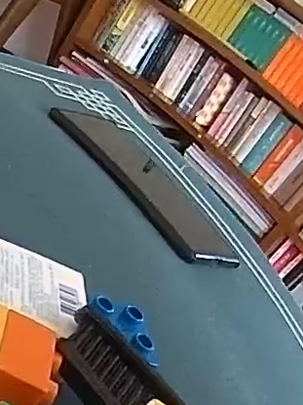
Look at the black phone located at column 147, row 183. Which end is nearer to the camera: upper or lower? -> The lower end
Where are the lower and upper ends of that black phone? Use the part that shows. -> column 227, row 274 and column 58, row 102
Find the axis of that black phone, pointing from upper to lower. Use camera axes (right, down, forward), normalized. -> x=0.62, y=0.67, z=-0.41
